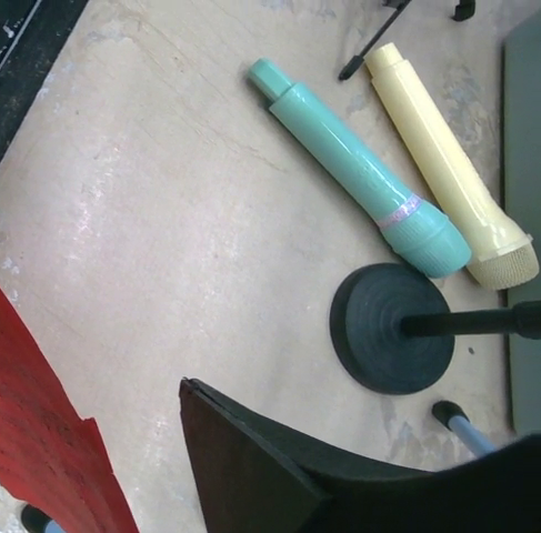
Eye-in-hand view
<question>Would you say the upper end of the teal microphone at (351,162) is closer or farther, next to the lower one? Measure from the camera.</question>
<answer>Closer.</answer>
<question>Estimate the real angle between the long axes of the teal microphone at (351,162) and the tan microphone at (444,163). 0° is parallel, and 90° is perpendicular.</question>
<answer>20 deg.</answer>
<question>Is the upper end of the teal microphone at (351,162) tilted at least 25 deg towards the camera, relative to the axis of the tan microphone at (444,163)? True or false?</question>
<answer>False.</answer>
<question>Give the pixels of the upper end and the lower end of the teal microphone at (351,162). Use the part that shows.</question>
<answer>(254,63) and (456,270)</answer>
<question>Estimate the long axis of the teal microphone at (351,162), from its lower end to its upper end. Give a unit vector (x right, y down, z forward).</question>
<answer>x=-0.65, y=-0.74, z=-0.18</answer>
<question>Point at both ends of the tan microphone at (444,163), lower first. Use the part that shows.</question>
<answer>(518,284) and (375,50)</answer>
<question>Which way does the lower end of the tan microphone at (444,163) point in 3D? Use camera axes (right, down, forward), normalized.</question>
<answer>x=0.43, y=0.90, z=-0.02</answer>
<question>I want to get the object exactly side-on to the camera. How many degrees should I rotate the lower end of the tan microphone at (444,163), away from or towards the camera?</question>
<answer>Turn it 3 deg away from the camera.</answer>
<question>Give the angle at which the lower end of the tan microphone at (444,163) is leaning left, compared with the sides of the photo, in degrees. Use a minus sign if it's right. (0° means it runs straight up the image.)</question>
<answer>-31</answer>
